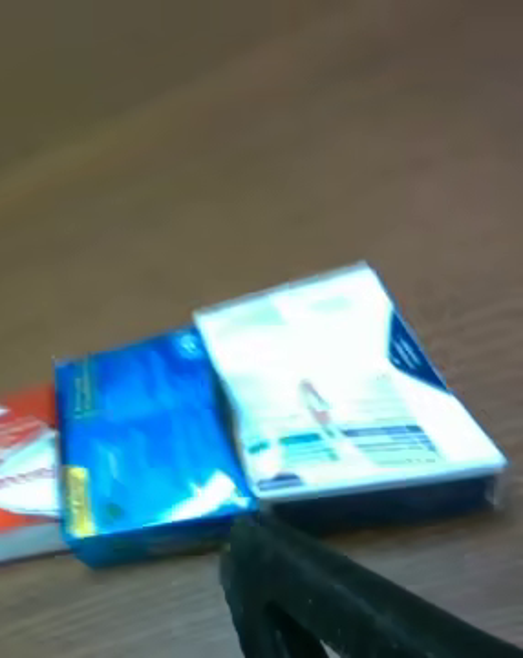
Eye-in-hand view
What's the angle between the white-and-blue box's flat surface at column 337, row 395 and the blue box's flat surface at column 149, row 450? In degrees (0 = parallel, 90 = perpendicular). 3°
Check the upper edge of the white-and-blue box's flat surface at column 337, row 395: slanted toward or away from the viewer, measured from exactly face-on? away from the viewer
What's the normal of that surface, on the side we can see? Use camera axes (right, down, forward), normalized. [-0.13, -0.66, -0.74]
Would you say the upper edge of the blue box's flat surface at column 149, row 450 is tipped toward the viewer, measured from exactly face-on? no
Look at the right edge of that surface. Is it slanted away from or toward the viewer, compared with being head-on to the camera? toward the viewer
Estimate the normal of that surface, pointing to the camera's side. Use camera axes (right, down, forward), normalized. [-0.18, -0.66, -0.73]
